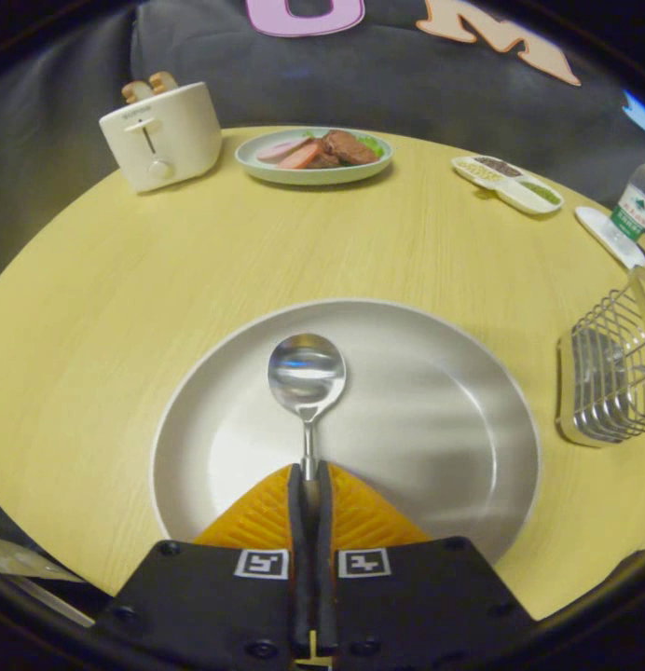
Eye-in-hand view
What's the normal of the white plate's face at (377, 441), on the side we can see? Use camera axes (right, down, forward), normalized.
x=-0.02, y=-0.50, z=-0.86
